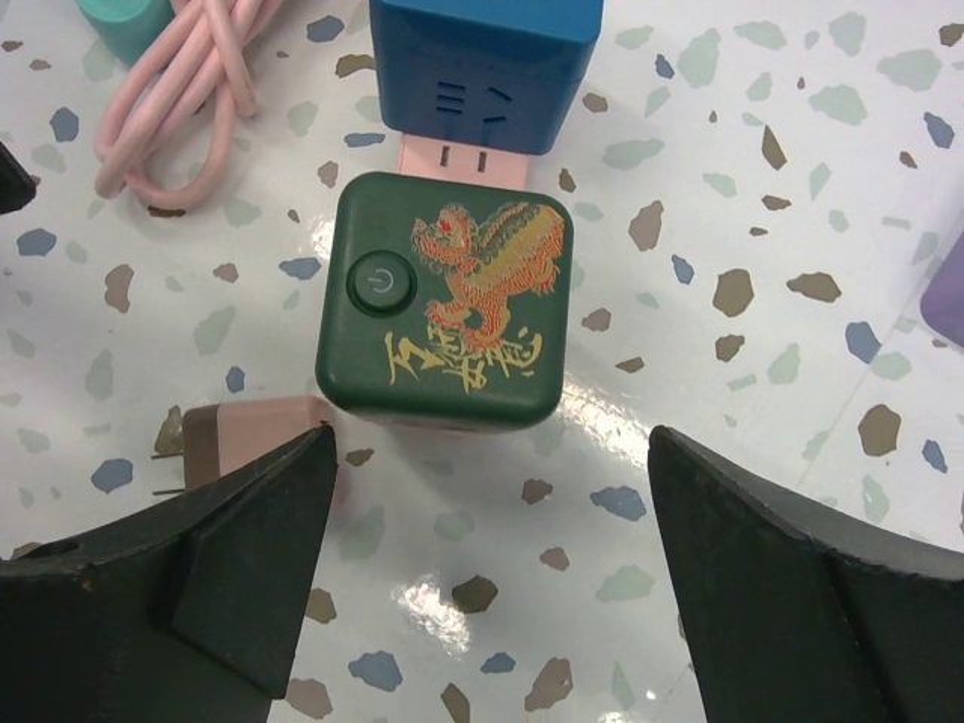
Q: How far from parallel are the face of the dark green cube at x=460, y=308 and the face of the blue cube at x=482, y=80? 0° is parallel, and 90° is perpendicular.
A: 89°
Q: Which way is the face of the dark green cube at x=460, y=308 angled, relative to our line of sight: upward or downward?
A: Upward
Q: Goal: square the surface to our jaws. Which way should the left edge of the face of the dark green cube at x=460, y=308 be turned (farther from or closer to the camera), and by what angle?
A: Turn it 7° farther from the camera
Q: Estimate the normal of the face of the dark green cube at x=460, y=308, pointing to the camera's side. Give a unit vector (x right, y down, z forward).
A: [0.09, -0.15, -0.98]
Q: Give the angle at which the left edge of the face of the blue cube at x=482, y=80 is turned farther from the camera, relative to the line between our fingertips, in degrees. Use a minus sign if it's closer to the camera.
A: 8
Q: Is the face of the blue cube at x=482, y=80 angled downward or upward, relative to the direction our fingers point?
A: Downward
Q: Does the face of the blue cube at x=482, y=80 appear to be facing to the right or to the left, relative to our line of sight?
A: To the left
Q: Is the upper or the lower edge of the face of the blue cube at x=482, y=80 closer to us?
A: The upper edge
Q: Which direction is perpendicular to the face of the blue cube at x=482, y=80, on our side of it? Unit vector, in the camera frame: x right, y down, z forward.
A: [-0.14, 0.97, -0.19]
